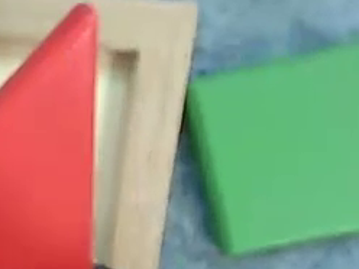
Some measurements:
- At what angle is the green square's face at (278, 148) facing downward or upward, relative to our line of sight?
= down by 2°
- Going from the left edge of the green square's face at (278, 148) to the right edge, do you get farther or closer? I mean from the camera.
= farther
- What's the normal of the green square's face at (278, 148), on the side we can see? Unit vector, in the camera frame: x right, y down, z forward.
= x=0.14, y=0.02, z=-0.99
